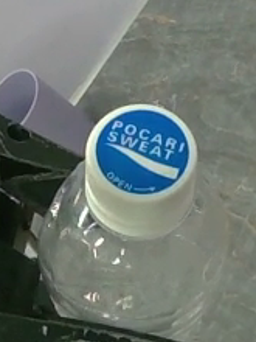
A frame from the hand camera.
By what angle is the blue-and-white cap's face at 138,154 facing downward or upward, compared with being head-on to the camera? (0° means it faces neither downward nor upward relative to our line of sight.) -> 24° upward.
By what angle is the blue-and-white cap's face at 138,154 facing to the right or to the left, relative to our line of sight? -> 0°.
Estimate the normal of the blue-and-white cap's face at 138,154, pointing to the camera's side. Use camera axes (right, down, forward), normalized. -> (-0.01, -0.38, -0.93)
